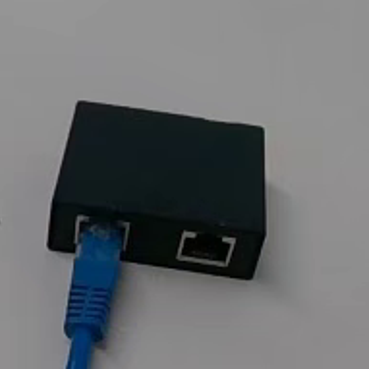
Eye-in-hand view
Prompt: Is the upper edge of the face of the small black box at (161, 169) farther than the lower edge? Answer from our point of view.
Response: yep

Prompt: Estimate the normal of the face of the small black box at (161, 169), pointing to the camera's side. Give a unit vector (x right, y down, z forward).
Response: [0.17, -0.74, -0.65]

